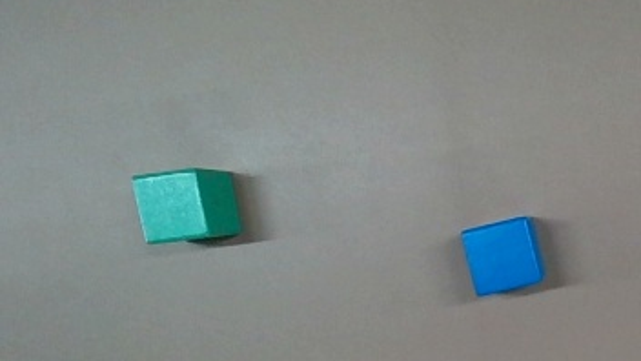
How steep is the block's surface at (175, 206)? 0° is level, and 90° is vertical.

2 degrees.

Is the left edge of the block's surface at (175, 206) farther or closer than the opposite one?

Farther.

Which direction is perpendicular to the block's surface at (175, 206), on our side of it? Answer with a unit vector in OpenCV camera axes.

[-0.35, -0.05, -0.94]

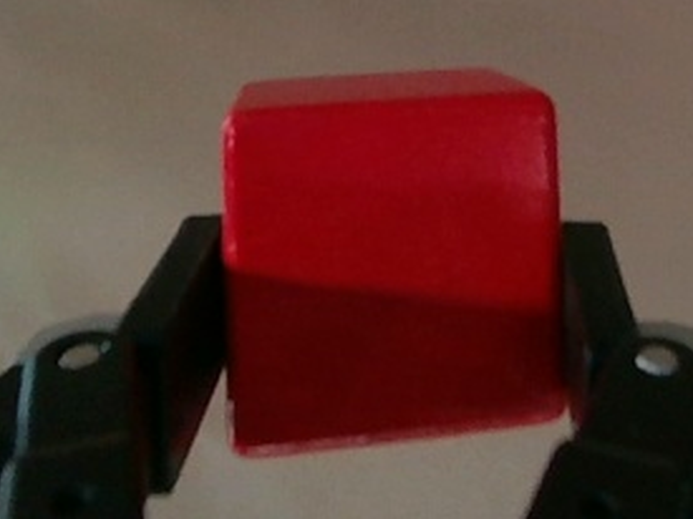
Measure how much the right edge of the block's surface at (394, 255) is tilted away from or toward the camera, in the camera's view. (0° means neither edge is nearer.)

3 degrees away.

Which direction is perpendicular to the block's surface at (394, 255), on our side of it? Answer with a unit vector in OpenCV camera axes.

[0.00, 0.27, -0.96]

